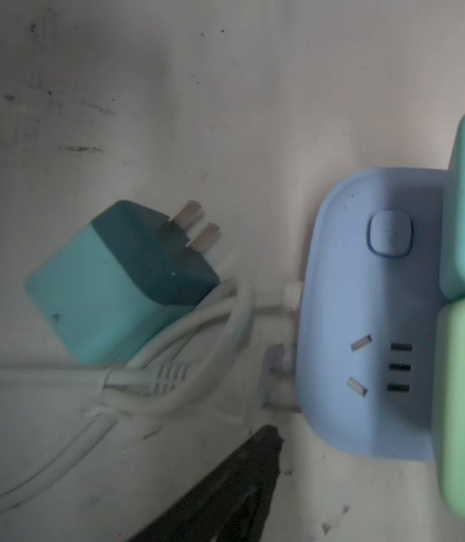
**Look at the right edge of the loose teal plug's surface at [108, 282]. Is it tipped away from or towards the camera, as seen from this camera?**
Towards

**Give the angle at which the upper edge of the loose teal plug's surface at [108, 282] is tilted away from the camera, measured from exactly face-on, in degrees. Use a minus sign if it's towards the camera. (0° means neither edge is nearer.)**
11

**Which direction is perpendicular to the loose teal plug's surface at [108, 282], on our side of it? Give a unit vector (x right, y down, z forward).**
x=-0.53, y=-0.16, z=-0.83

